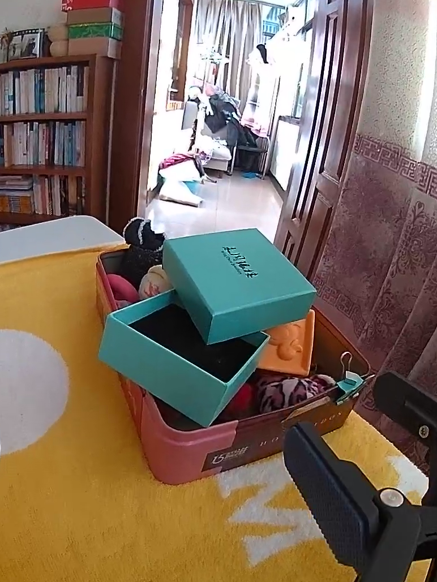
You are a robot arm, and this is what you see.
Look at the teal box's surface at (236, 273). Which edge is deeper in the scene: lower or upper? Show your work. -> Normal (right, down, forward): x=0.17, y=-0.73, z=-0.66
Result: Upper.
